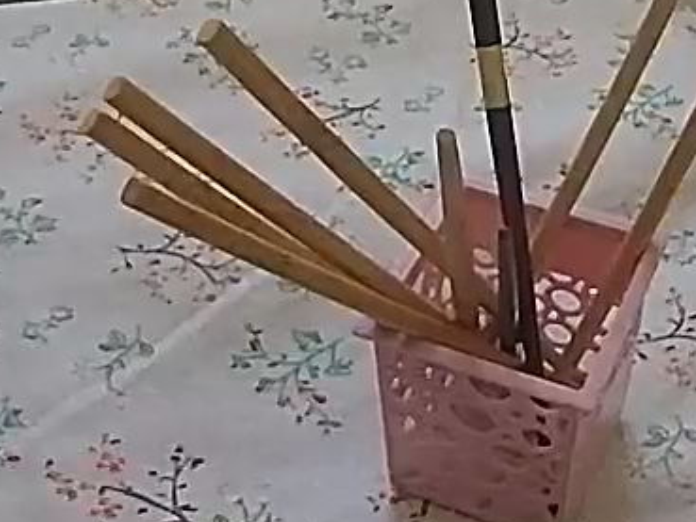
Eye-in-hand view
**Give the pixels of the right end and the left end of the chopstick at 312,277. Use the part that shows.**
505,360 and 123,186

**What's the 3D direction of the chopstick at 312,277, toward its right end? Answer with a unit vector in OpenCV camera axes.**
[0.65, 0.32, 0.69]

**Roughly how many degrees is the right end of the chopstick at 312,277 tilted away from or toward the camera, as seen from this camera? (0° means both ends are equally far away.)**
away by 44°

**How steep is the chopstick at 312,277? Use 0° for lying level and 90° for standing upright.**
48°

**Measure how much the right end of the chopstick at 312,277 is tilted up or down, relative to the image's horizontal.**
down by 24°

